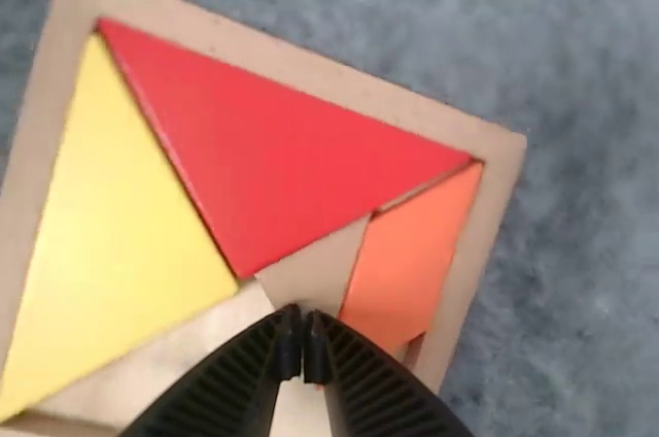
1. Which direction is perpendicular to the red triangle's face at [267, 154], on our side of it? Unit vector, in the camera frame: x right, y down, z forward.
[0.14, 0.08, -0.99]
